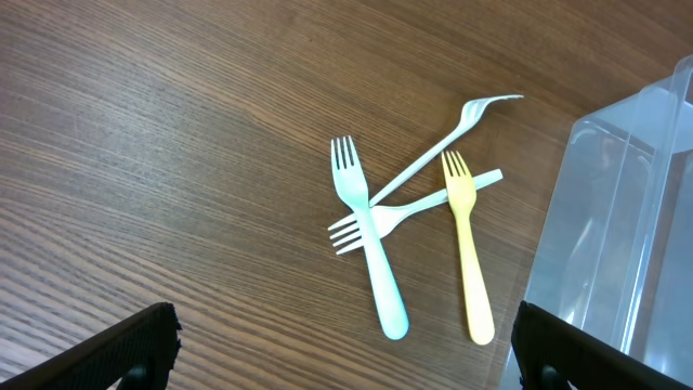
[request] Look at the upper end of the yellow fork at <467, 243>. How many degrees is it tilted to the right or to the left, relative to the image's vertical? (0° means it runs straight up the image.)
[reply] To the left by 8°
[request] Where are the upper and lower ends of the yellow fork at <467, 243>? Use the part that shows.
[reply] <454, 150> and <481, 345>
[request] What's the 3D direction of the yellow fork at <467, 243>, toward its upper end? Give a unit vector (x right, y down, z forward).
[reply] [-0.12, -0.99, 0.08]
